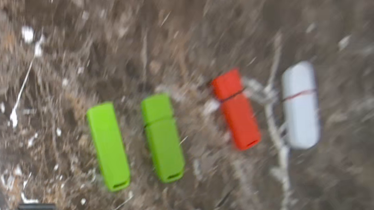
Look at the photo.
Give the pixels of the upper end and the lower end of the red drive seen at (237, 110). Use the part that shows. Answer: (223, 74) and (251, 148)
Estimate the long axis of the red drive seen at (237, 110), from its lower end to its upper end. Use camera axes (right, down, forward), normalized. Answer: (-0.39, -0.92, -0.03)
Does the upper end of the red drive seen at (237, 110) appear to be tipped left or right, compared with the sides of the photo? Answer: left
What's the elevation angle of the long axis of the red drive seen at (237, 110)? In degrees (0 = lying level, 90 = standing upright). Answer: 1 degree
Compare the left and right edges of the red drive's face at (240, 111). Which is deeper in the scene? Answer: the right edge
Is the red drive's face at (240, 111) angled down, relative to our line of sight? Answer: no
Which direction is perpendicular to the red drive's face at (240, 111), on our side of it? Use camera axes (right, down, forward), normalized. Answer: (0.54, -0.20, -0.82)
